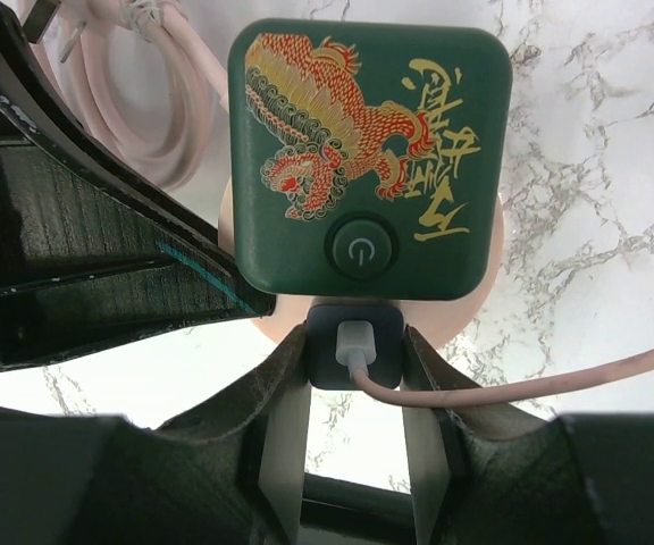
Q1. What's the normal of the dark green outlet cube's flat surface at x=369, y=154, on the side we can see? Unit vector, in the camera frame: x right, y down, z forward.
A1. (-0.04, 0.28, -0.96)

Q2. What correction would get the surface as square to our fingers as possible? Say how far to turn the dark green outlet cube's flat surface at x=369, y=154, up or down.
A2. Turn it down by 33 degrees

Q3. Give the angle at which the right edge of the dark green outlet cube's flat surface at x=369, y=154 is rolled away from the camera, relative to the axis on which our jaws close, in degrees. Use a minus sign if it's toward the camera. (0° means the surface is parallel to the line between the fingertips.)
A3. 1

